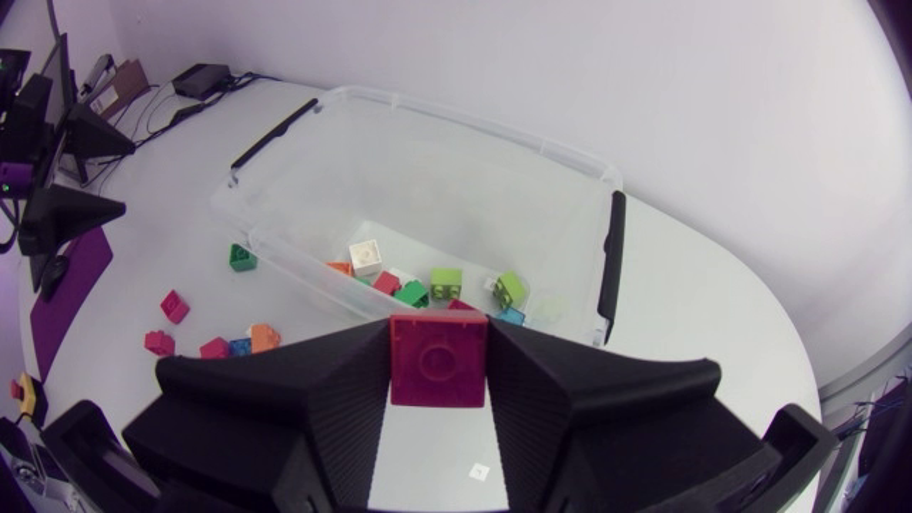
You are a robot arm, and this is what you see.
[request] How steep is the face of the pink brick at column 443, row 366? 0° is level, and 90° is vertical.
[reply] 39°
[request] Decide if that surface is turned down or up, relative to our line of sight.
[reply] Down
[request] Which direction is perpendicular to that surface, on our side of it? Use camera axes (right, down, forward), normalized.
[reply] (0.03, 0.10, -0.99)
